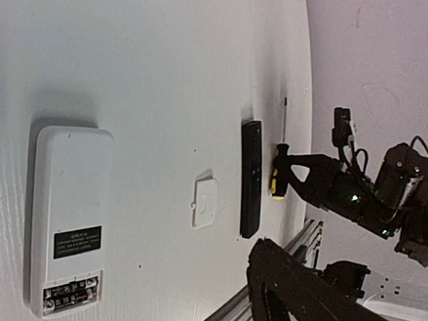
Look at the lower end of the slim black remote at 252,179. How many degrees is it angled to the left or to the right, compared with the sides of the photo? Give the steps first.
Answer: Ends: lower 248,238; upper 252,120
Result: Left by 2 deg
